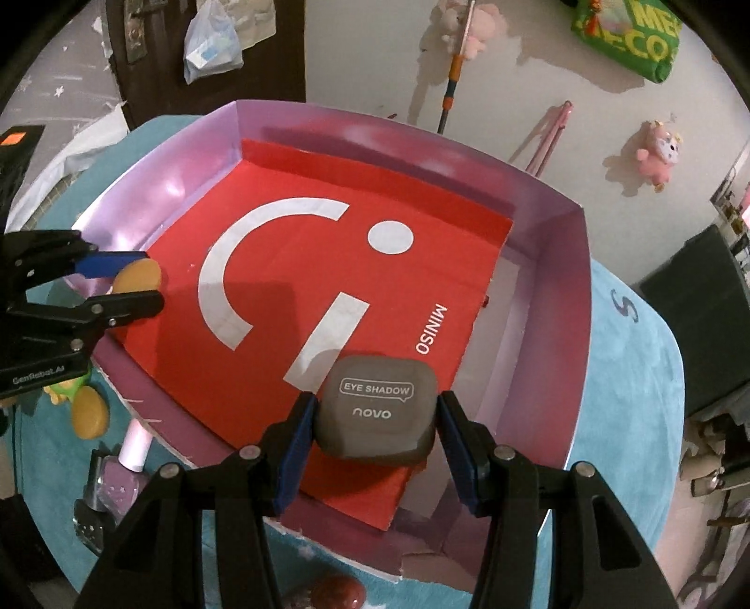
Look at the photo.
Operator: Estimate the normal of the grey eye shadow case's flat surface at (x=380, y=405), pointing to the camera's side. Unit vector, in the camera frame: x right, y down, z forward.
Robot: [-0.10, -0.68, -0.73]
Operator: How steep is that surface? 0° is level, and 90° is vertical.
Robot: 17 degrees
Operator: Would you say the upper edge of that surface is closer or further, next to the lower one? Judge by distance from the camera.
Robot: Further
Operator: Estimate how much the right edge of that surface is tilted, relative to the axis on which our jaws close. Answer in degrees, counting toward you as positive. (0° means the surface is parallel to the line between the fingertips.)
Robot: 6
